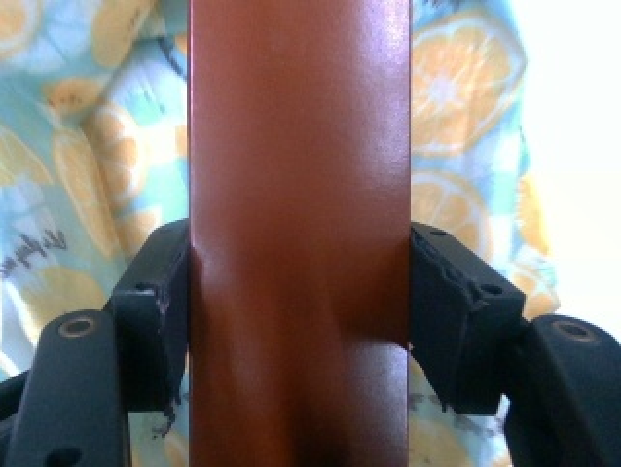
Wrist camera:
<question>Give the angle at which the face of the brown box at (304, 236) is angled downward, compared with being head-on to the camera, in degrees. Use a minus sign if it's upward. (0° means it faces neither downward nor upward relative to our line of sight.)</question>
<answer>1</answer>
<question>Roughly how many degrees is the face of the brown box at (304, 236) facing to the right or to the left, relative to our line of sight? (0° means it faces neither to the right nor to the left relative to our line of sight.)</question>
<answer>8° to the right</answer>
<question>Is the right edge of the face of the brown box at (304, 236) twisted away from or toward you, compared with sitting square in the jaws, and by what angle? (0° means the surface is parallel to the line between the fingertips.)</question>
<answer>1° away from me</answer>
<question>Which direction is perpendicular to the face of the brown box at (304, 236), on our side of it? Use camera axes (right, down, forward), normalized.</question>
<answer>(0.15, 0.01, -0.99)</answer>
